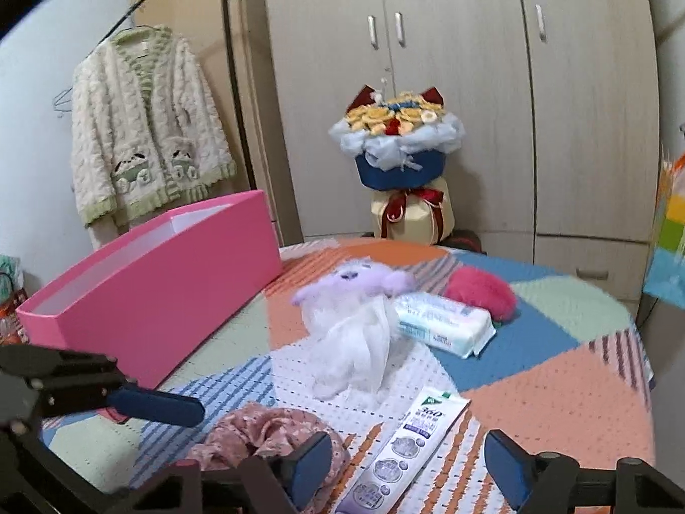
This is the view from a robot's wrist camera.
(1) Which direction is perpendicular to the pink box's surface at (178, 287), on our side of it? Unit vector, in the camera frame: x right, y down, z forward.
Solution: (0.88, 0.01, -0.47)
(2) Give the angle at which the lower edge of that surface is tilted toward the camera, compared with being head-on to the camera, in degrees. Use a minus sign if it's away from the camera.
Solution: 0
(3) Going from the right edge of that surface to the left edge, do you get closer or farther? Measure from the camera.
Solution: closer
